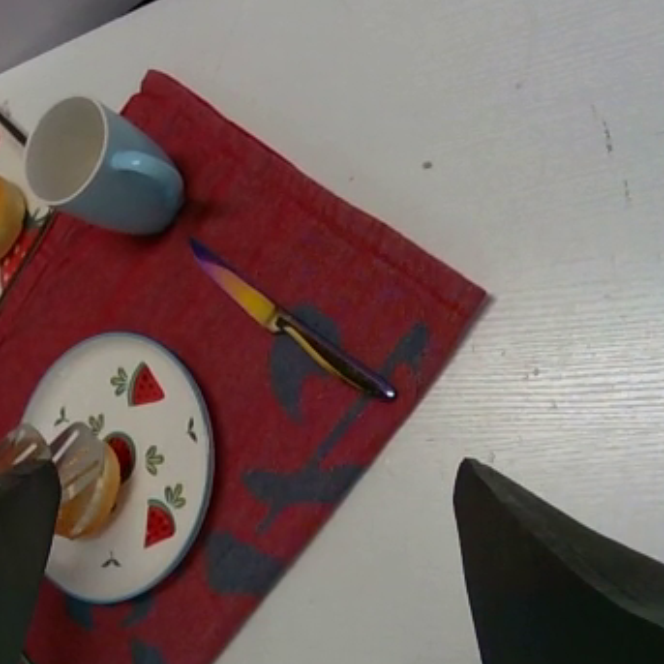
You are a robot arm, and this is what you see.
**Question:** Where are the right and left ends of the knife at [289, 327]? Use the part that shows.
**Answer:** [391, 403] and [186, 251]

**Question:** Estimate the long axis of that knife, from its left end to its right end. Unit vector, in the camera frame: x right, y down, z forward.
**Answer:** (0.71, 0.50, -0.50)

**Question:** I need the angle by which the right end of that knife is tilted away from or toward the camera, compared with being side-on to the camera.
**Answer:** 34 degrees toward the camera

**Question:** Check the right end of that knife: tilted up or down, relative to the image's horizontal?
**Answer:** Down

